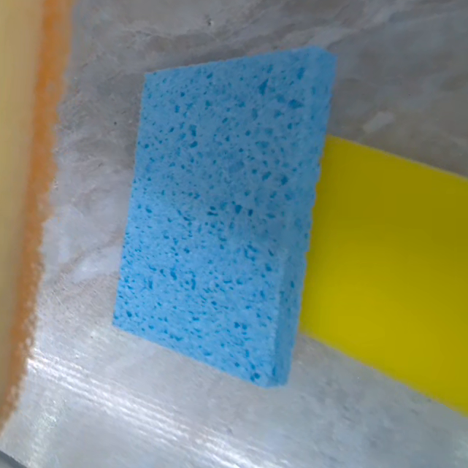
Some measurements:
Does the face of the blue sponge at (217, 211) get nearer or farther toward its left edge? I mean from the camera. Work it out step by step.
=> Normal (right, down, forward): x=-0.51, y=-0.09, z=-0.85
Result: Farther
